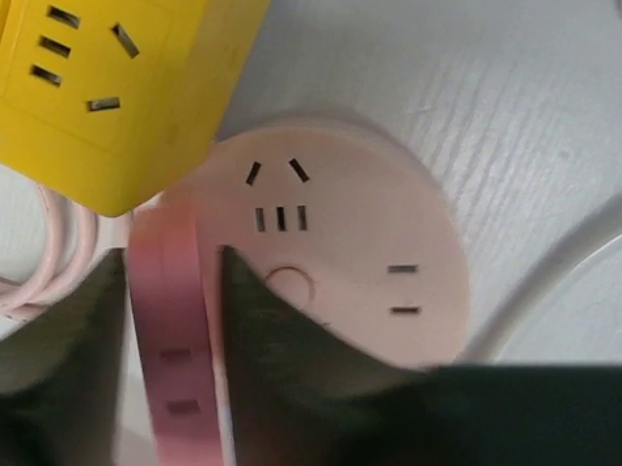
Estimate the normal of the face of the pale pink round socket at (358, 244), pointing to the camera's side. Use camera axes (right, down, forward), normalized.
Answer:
[0.04, 0.28, -0.96]
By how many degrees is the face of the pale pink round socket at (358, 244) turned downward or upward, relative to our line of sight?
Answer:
17 deg down
